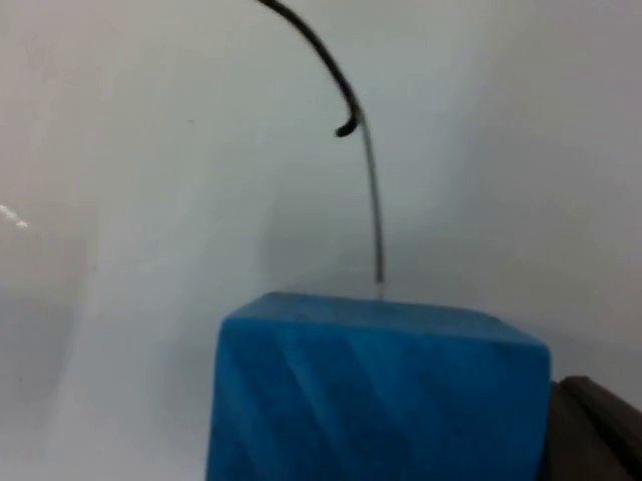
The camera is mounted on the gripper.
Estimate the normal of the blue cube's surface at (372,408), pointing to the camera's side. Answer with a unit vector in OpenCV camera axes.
(-0.05, -0.08, -1.00)

